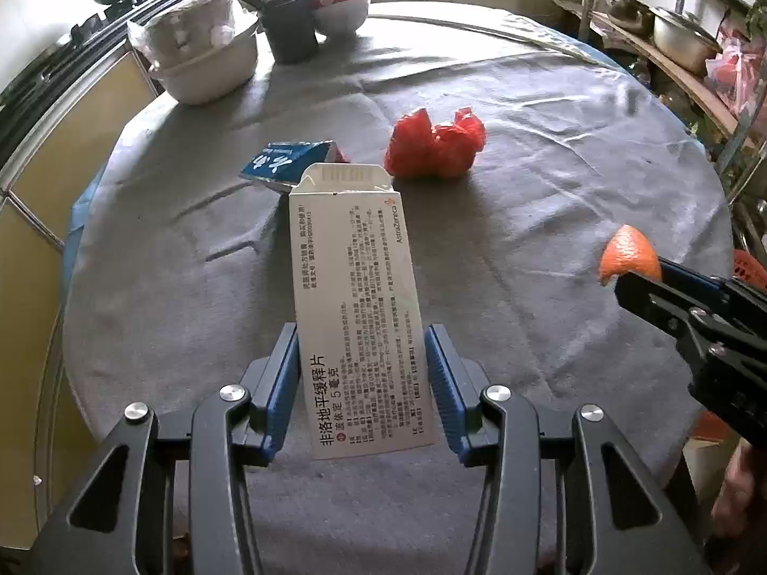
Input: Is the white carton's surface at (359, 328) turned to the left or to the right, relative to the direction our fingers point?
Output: Right.
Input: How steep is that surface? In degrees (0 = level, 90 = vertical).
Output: 22 degrees.
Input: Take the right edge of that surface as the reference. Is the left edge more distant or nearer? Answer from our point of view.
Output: Nearer.
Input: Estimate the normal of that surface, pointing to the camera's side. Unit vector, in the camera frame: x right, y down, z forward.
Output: (0.21, -0.20, -0.96)
